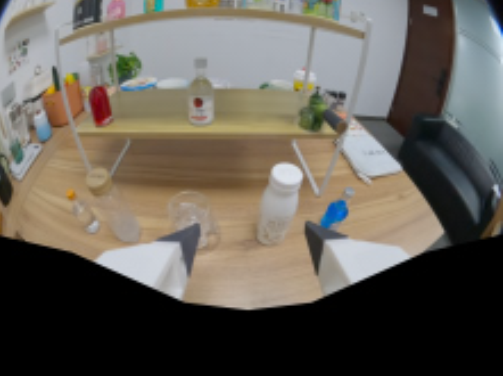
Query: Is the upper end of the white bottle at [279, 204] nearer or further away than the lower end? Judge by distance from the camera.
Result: nearer
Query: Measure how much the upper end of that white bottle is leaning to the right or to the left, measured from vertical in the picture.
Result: 15° right
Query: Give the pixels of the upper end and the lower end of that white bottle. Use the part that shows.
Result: [289, 164] and [267, 244]
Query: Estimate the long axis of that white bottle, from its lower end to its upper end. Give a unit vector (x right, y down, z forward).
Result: x=0.10, y=-0.76, z=-0.64
